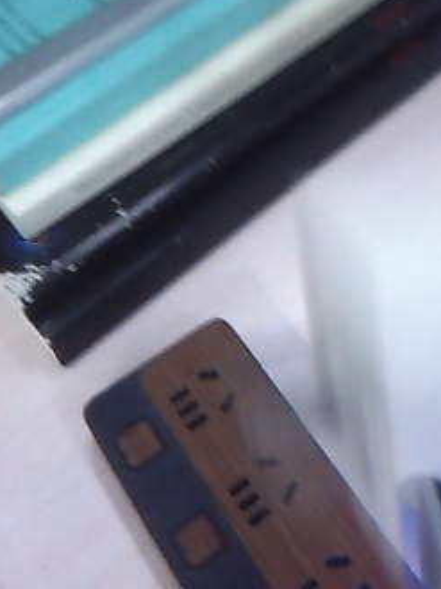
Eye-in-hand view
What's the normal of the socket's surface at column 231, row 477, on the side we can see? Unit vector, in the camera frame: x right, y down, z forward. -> x=-0.05, y=-0.41, z=-0.91
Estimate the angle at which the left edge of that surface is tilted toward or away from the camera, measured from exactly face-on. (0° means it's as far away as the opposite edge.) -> Away from the camera by 2 deg
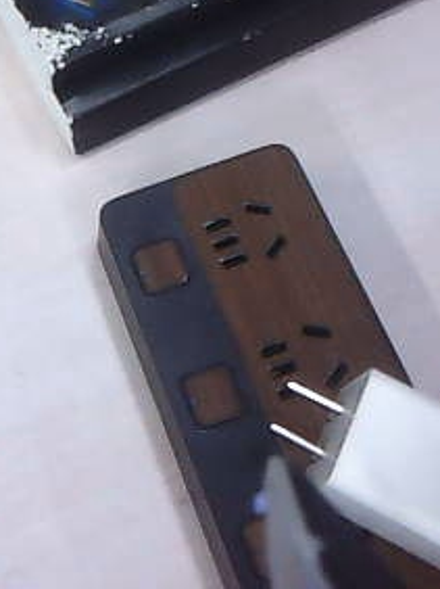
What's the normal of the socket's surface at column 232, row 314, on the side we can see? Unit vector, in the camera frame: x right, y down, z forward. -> x=0.10, y=-0.25, z=-0.96
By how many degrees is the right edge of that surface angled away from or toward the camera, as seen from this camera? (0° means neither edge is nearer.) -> Away from the camera by 7 deg
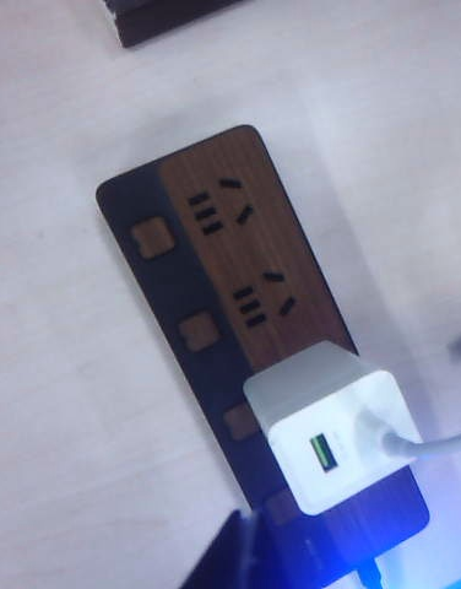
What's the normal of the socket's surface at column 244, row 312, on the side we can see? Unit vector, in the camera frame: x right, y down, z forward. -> x=0.07, y=0.07, z=-1.00
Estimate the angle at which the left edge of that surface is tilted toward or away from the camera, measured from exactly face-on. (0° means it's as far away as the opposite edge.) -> Toward the camera by 5 deg
